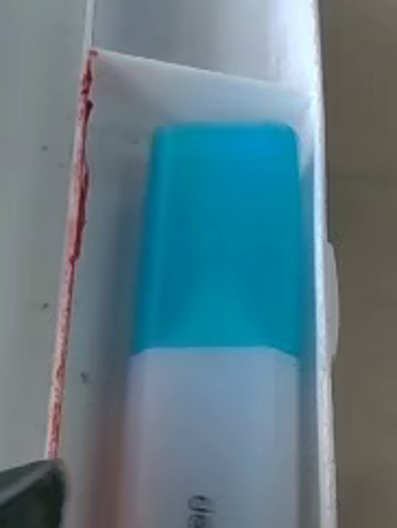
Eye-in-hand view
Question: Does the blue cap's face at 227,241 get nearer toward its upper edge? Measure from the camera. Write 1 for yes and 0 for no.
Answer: 0

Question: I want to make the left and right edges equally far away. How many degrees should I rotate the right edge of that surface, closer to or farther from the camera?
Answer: turn it 3° closer to the camera

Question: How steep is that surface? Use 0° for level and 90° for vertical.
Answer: 10°

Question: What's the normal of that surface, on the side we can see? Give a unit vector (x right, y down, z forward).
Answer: x=0.02, y=-0.54, z=-0.84

